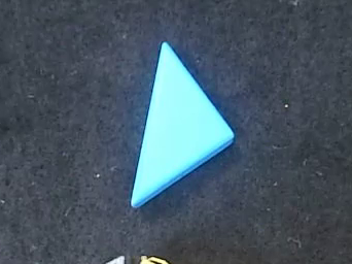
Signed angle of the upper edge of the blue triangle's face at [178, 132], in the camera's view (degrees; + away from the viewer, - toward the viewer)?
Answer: 13
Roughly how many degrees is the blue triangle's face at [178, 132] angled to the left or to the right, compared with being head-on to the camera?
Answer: Left by 3 degrees
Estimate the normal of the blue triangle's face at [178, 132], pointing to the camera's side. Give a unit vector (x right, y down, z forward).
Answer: (-0.05, -0.23, -0.97)
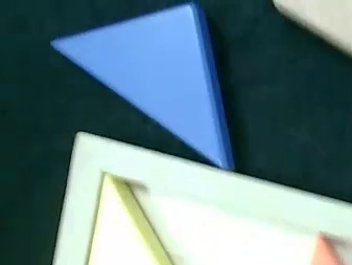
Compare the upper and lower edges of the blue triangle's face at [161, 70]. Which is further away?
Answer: Upper
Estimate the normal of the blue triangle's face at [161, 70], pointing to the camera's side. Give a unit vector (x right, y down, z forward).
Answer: (-0.44, -0.09, -0.89)
